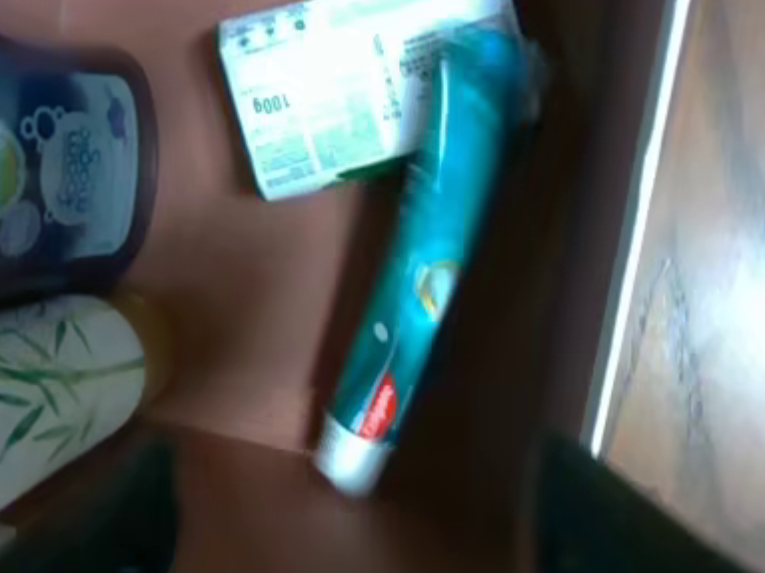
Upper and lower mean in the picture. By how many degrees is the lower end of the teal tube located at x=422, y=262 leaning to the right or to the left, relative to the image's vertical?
left by 19 deg
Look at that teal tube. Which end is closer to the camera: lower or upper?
upper
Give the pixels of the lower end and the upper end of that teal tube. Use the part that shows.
x=343, y=491 and x=501, y=32
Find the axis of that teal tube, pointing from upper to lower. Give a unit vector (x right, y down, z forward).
x=-0.31, y=0.92, z=0.26
